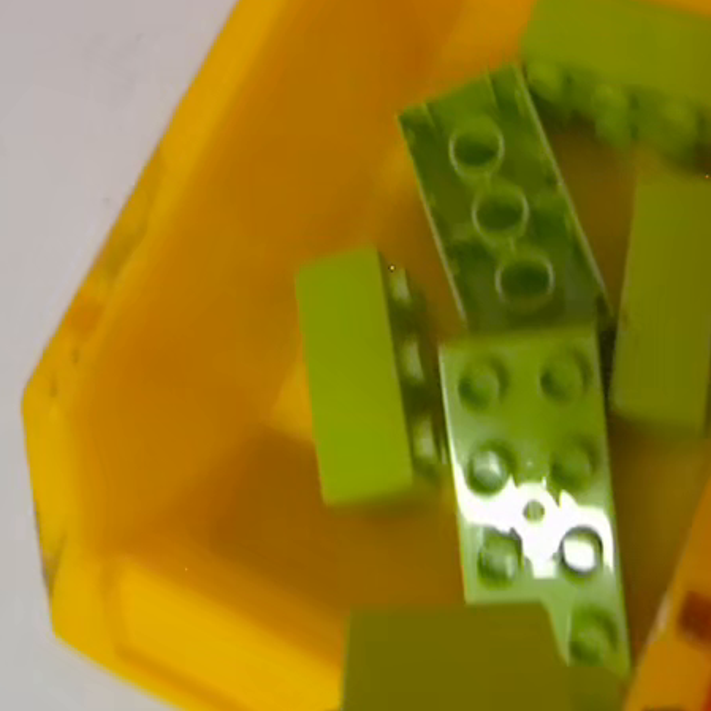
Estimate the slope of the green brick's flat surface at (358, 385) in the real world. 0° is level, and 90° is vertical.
1 degree
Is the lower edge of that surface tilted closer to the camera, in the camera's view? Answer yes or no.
yes
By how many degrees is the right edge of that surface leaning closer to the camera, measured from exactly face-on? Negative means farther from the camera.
17
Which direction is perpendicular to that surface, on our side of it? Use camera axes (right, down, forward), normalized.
(-0.29, -0.20, -0.94)
